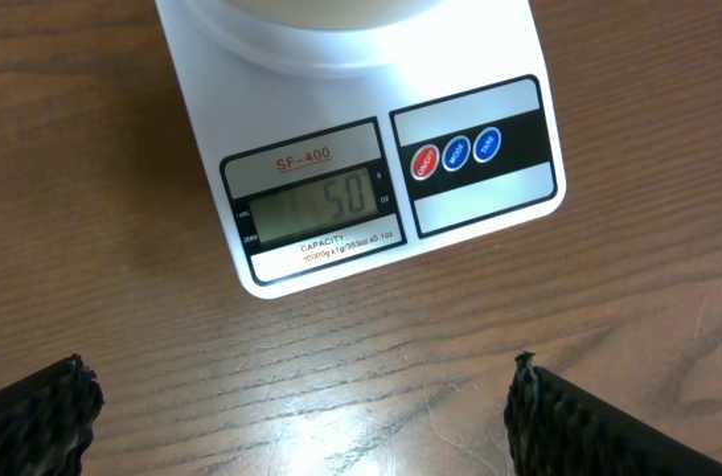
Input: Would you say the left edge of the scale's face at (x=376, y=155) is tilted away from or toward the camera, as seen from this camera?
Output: toward
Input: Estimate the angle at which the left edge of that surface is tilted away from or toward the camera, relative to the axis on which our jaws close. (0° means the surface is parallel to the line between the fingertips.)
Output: 7 deg toward
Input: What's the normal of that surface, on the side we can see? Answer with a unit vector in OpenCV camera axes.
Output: [0.25, 0.10, -0.96]
